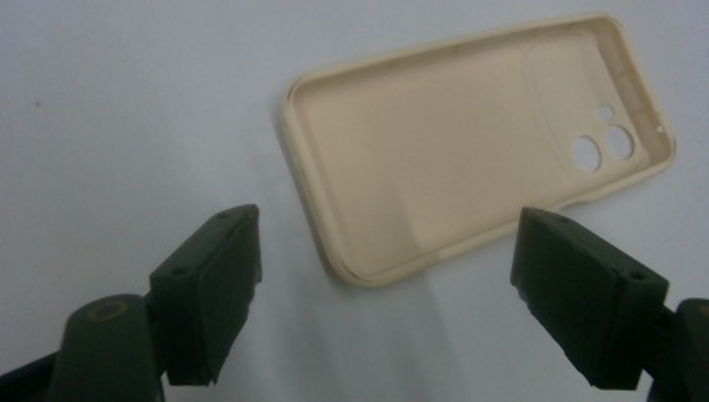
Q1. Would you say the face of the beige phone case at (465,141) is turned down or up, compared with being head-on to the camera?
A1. Up.

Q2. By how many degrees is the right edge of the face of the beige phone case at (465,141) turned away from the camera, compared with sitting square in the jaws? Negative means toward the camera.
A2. 12

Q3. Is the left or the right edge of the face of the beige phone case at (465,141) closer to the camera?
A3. Left.

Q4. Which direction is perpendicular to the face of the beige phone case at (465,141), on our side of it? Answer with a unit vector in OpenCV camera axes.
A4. (0.22, -0.15, -0.96)

